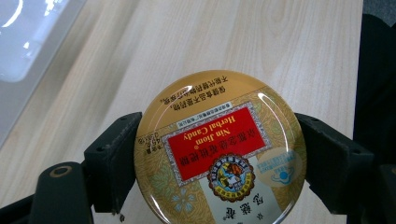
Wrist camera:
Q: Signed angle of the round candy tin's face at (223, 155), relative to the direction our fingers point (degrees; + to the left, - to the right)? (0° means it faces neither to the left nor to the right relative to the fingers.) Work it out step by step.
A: Normal (right, down, forward): x=0.01, y=-0.19, z=-0.98
Fingers: x=0.00, y=-0.30, z=0.95
Result: -1
